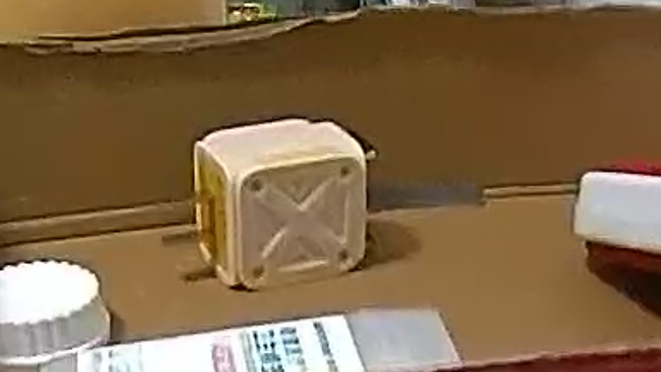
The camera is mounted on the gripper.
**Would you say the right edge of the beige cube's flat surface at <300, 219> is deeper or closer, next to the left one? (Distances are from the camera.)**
deeper

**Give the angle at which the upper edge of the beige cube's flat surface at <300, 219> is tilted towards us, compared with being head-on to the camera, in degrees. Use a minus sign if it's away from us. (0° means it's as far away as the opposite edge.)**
24

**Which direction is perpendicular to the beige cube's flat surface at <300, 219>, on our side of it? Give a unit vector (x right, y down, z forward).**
x=0.42, y=0.36, z=-0.83

